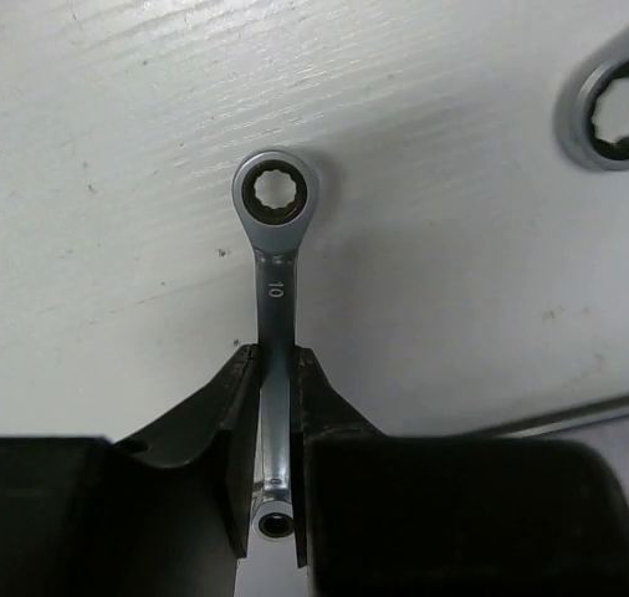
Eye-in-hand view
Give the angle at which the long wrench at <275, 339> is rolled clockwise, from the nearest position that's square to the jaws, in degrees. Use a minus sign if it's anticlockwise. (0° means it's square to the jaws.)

1

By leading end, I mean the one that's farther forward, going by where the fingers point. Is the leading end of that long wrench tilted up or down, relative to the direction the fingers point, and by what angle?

60° up

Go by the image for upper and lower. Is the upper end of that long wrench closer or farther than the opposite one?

Closer

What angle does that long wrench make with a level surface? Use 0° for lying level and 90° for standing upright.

7°

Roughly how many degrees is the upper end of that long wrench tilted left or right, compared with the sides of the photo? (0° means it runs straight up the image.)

0°

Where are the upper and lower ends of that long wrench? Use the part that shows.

<275, 149> and <275, 539>

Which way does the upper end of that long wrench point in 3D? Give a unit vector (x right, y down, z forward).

x=0.03, y=-0.94, z=-0.34

